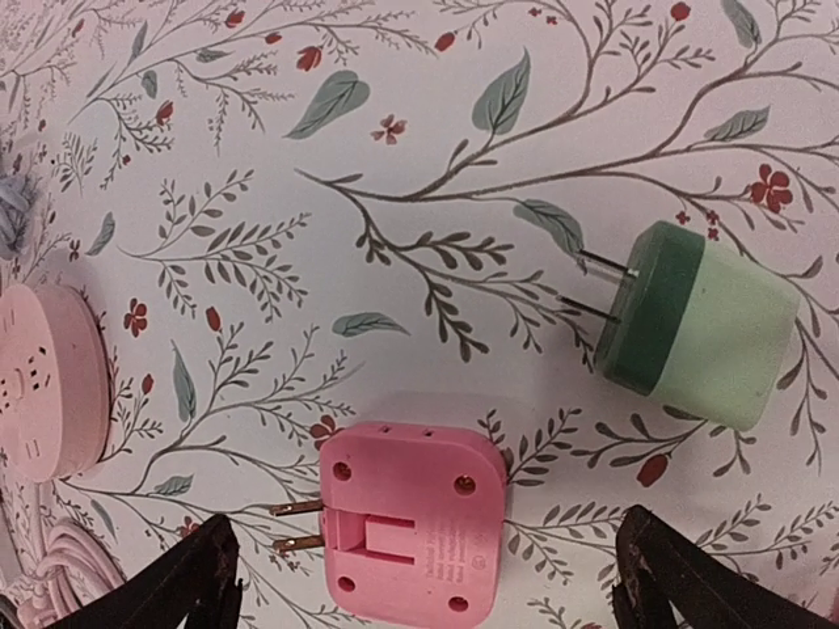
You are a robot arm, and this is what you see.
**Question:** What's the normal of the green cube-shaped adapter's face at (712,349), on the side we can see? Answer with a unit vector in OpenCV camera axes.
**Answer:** x=-0.23, y=0.06, z=-0.97

